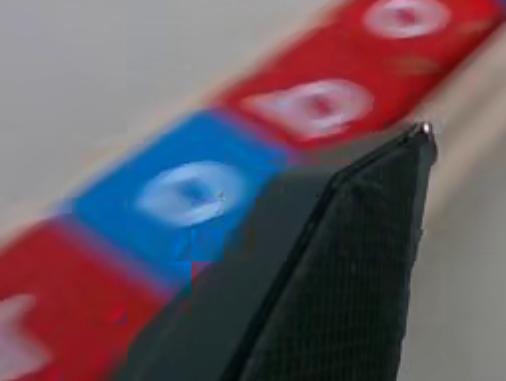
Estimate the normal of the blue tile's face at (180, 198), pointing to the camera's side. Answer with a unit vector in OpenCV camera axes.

[-0.19, -0.63, -0.75]

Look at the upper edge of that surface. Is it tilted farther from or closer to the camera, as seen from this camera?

Farther from the camera.

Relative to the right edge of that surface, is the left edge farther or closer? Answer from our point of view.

Farther.

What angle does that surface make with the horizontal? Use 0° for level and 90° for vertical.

0°.

